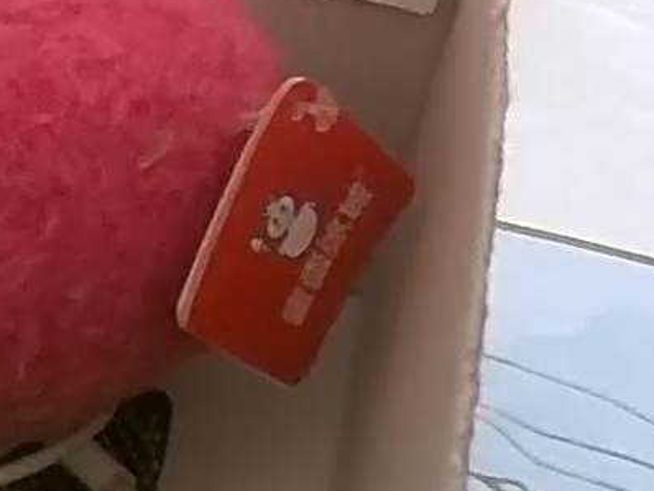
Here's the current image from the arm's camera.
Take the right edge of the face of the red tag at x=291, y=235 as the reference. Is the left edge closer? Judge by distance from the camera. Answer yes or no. Yes
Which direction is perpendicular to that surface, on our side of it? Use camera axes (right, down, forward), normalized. x=0.71, y=0.30, z=-0.64
